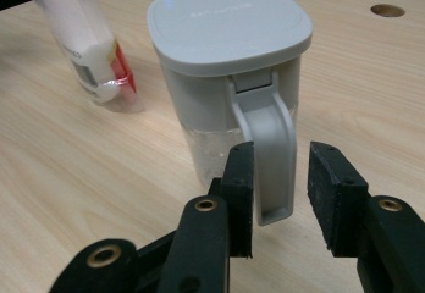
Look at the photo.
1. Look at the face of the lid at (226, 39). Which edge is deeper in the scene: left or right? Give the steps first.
Normal (right, down, forward): (-0.15, -0.58, -0.80)
Result: left
